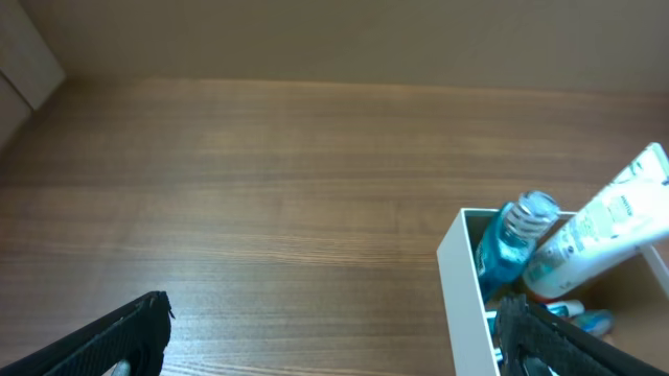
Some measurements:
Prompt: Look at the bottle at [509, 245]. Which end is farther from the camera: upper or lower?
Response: The lower end

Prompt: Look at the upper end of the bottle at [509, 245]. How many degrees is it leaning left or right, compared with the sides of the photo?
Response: Right by 32°

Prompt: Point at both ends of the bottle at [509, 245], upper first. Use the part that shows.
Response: [542, 192] and [476, 296]

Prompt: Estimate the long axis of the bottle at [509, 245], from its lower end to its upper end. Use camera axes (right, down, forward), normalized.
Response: [0.14, -0.80, -0.58]

